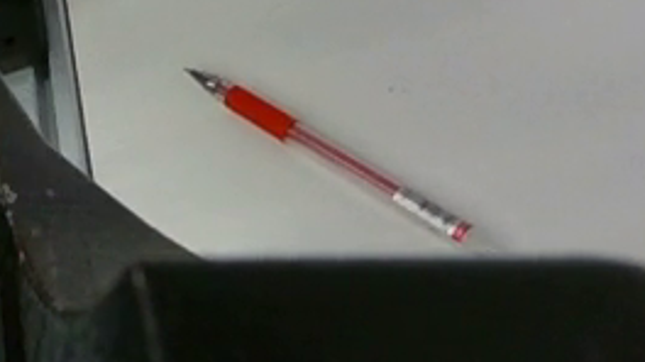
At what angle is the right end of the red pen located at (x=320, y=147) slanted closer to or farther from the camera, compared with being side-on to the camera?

21 degrees closer to the camera

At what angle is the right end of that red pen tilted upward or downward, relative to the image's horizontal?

31 degrees downward

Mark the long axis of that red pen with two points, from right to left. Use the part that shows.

(x=470, y=236) and (x=187, y=68)

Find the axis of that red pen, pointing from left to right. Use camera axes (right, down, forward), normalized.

[0.80, 0.50, -0.34]

